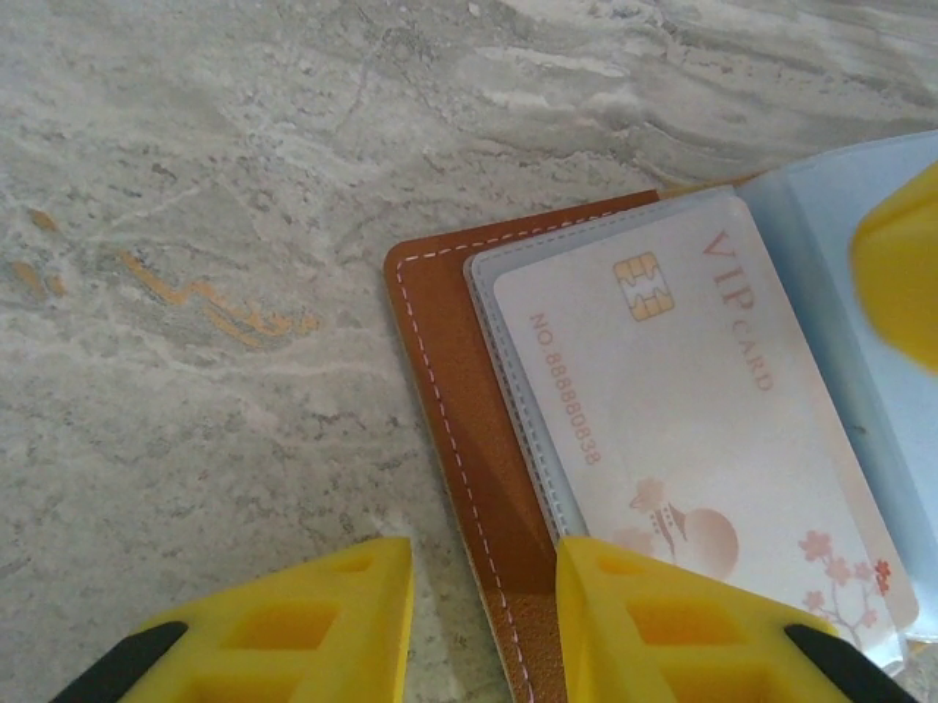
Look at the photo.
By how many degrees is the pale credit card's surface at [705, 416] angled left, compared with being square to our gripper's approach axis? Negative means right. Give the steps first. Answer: Normal (right, down, forward): [0.16, -0.15, -0.97]
Fingers: [0.02, -0.43, 0.90]
Result: -13
